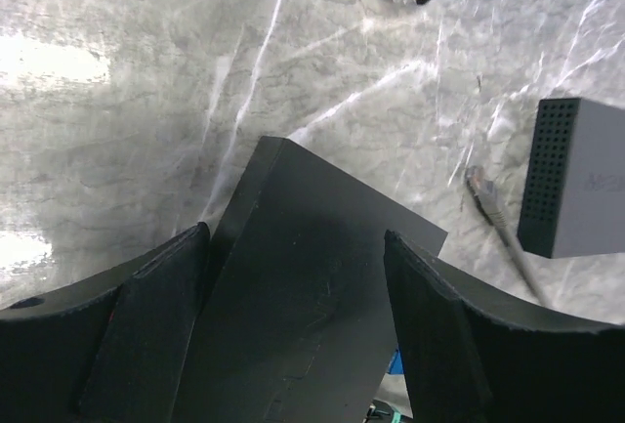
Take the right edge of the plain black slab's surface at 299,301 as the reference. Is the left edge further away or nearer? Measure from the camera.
Nearer
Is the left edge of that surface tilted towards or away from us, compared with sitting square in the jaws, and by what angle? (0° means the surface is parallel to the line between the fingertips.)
30 deg towards us
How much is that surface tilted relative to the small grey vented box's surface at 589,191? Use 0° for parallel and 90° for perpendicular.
2 deg
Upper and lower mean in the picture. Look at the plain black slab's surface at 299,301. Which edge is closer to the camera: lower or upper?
The upper edge
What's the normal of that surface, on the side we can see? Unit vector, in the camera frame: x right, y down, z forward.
(0.49, 0.19, -0.85)
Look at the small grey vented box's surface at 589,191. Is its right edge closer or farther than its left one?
Farther
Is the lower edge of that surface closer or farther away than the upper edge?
Farther away
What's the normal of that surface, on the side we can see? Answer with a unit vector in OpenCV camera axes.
(0.47, 0.21, -0.86)
